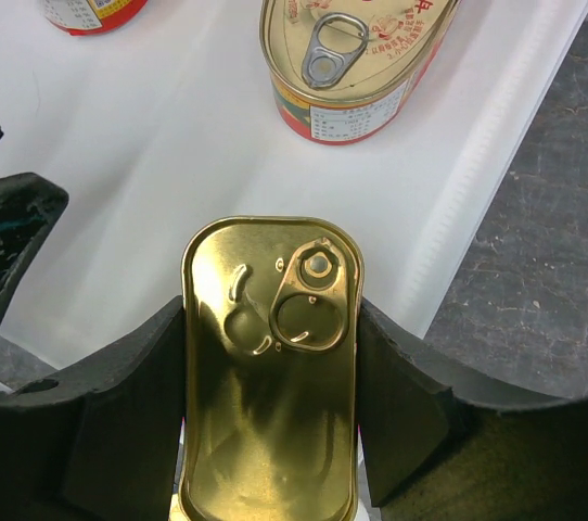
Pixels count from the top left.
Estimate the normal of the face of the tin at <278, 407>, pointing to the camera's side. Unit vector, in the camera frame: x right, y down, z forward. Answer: x=-0.01, y=0.01, z=-1.00
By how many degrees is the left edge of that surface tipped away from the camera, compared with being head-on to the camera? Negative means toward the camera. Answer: 3
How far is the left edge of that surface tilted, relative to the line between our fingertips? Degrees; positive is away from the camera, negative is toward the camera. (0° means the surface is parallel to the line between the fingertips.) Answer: 4
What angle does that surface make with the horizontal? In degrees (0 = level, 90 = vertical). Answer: 9°
